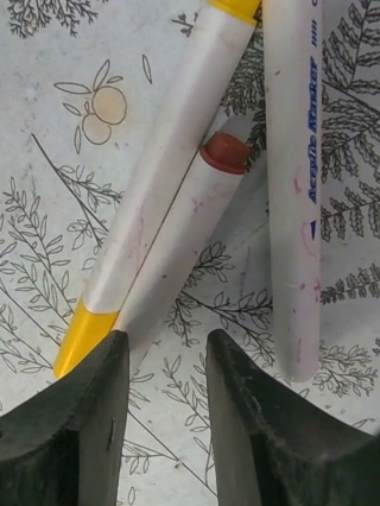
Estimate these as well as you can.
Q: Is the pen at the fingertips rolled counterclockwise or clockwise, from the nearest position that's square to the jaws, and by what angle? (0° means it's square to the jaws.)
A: 25 degrees clockwise
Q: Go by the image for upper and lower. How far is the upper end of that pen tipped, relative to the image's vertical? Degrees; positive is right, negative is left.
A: 27
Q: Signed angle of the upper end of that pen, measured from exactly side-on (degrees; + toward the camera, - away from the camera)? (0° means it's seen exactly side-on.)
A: 27
